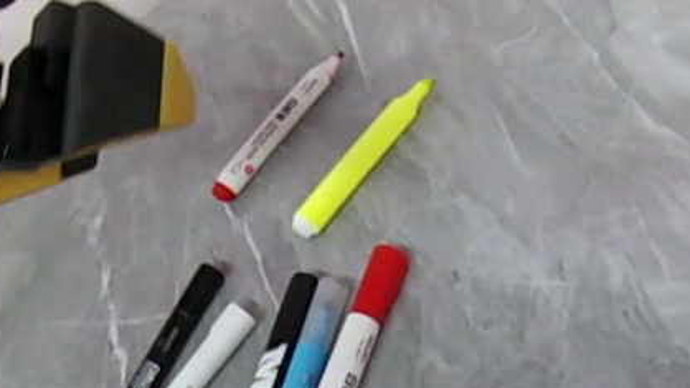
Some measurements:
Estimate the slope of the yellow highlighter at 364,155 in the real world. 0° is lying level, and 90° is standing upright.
1°.
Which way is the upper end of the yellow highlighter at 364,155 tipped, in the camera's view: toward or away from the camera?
Away from the camera.
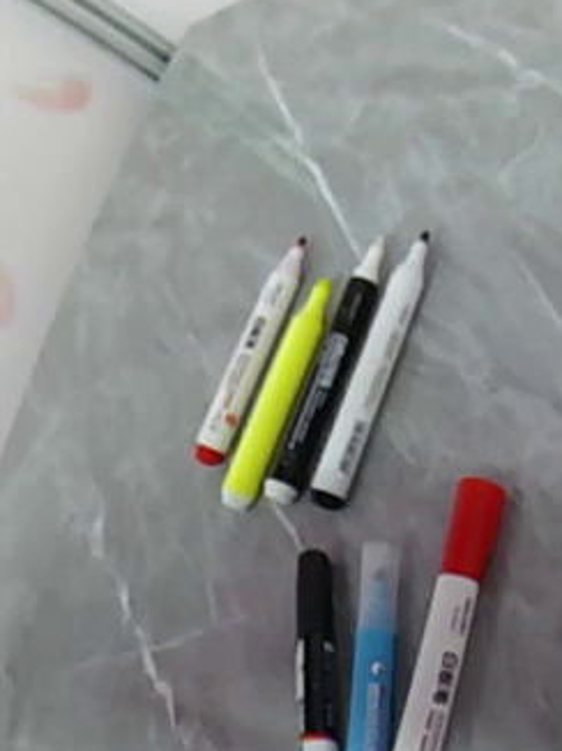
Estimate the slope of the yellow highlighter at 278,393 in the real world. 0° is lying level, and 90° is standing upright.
0°.
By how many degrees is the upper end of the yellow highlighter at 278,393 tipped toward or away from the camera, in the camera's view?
14° away from the camera.
